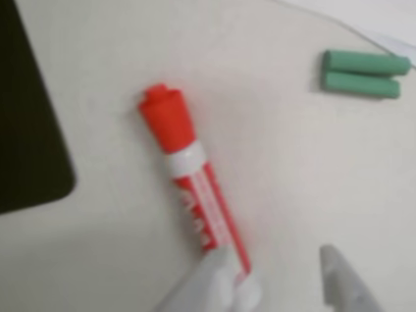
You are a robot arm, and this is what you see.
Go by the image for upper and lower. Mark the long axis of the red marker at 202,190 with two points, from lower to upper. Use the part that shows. 261,302 and 148,88
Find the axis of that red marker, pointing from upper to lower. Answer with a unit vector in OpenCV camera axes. [0.42, 0.81, 0.41]
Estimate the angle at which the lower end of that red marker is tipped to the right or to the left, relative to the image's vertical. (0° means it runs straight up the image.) 28° right.
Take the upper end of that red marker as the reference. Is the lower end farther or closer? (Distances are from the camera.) Farther.
